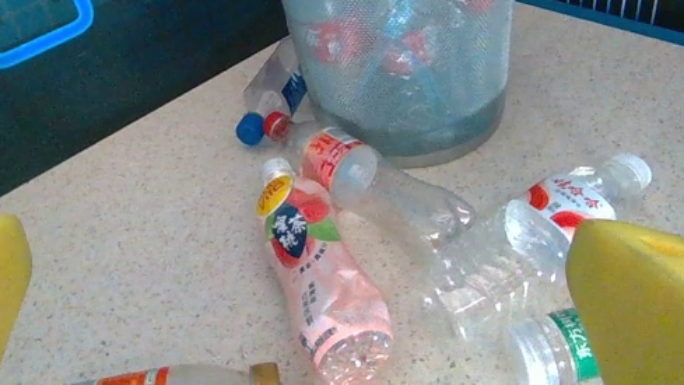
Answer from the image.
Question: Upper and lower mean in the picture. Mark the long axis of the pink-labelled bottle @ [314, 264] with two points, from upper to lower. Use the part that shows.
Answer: [269, 160] and [366, 383]

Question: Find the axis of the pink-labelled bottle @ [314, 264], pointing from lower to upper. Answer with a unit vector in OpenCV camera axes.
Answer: (-0.37, -0.64, 0.67)

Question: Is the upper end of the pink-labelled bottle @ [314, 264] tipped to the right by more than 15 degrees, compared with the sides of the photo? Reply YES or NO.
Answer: NO

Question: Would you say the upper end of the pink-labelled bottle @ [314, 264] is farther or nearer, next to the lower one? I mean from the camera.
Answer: farther

